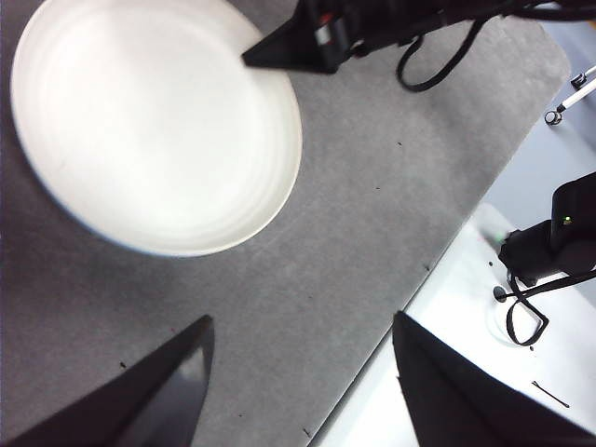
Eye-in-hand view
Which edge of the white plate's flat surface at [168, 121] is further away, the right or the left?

Right

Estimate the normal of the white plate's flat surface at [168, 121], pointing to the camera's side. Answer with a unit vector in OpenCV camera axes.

x=0.50, y=0.04, z=-0.87

